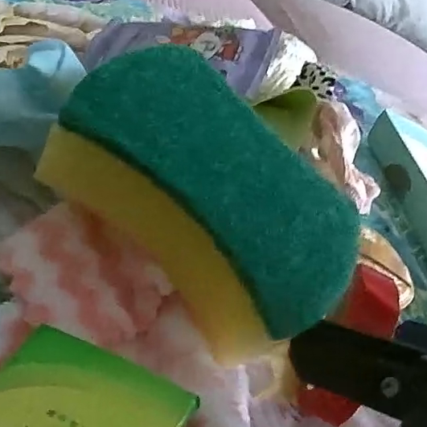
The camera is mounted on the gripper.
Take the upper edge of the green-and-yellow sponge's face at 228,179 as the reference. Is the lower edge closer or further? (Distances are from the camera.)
Closer

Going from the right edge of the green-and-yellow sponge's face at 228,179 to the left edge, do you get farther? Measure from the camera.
No

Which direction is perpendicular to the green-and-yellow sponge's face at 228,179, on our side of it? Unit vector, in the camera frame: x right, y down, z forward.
x=0.47, y=-0.53, z=-0.71

